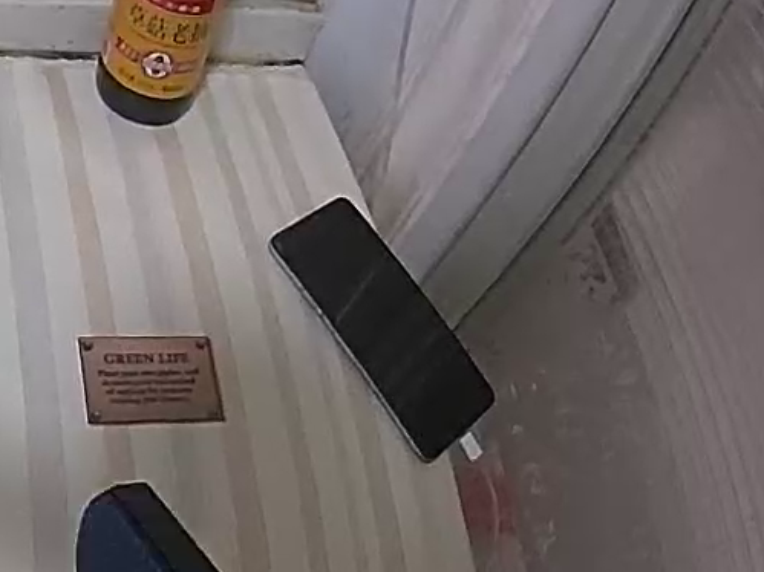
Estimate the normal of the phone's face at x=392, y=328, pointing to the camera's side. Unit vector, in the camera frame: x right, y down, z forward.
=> x=0.45, y=-0.53, z=-0.72
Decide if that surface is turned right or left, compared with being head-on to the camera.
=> right
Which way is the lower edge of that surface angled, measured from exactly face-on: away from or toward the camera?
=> toward
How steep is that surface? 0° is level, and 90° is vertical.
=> 2°
